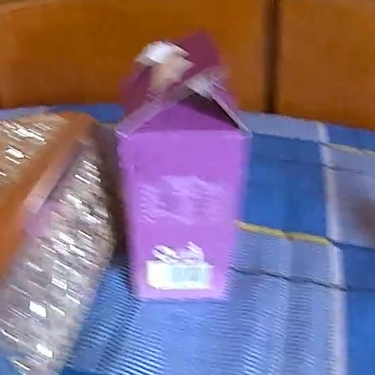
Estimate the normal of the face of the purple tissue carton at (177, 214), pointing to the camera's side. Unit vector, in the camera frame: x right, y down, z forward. x=0.07, y=0.55, z=-0.83
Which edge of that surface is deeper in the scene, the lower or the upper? The lower edge
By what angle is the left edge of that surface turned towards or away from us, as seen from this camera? Towards us by 3 degrees
